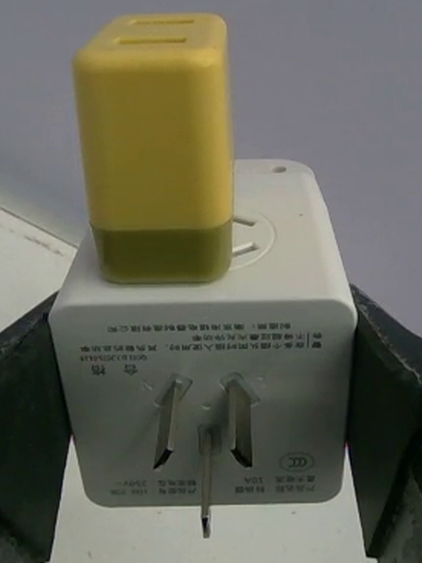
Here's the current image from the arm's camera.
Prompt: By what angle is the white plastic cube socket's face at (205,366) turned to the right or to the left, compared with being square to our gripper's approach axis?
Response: 0 degrees.

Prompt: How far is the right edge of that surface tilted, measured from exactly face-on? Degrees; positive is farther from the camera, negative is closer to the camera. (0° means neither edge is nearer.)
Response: -3

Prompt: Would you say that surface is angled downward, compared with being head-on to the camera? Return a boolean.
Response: True

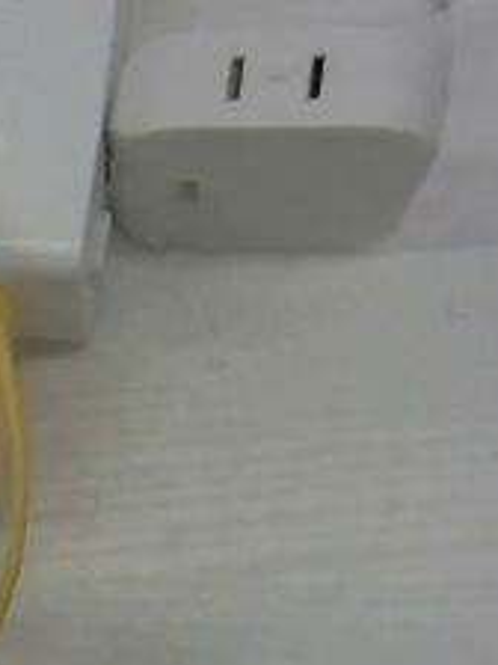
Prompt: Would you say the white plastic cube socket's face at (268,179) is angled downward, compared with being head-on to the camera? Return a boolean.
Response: True

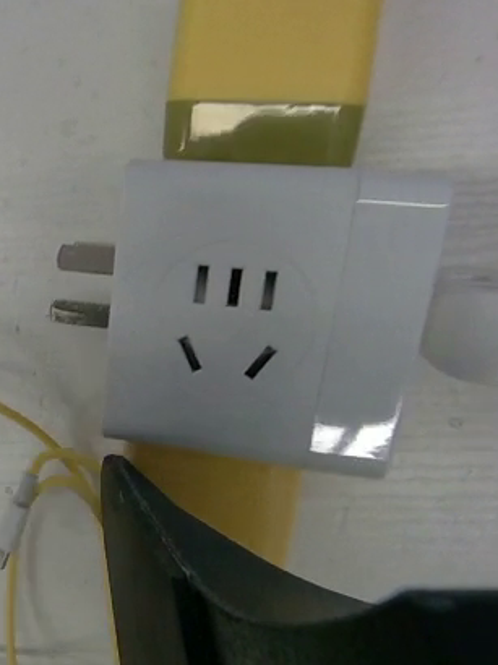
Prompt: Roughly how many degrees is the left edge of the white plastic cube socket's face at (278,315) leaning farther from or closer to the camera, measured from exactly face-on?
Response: Closer to the camera by 3 degrees.

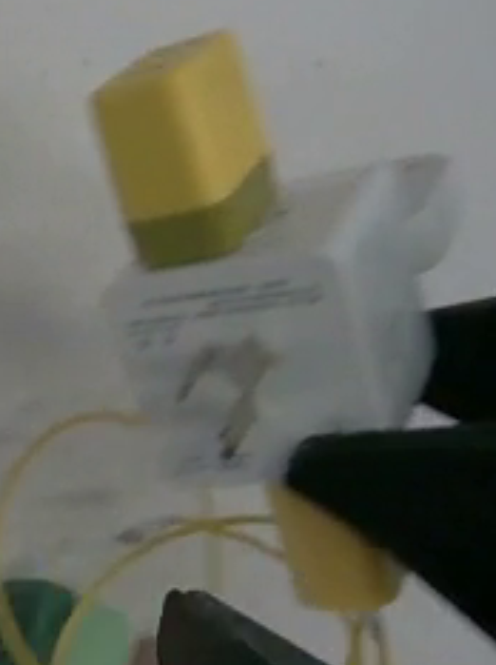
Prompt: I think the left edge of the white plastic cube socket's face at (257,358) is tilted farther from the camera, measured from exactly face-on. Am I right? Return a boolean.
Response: True

